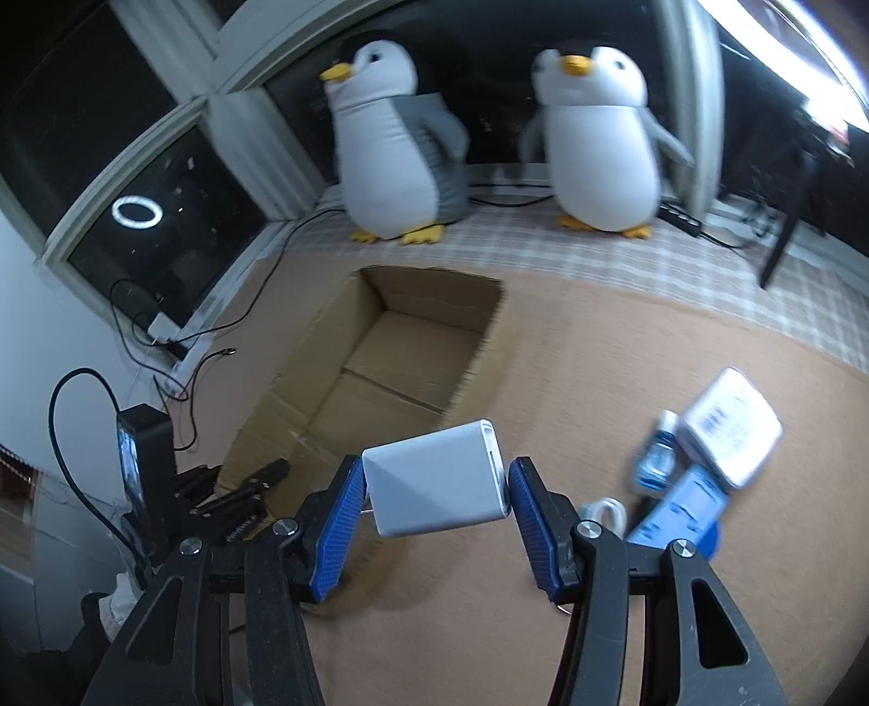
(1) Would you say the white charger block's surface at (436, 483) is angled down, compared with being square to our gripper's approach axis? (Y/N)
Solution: N
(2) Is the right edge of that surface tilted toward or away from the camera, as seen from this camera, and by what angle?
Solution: toward by 12 degrees
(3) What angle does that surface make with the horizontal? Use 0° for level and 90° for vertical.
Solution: 17 degrees
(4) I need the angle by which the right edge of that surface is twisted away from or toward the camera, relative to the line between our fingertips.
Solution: toward by 12 degrees
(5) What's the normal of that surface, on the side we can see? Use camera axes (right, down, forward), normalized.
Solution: x=-0.21, y=-0.34, z=-0.92
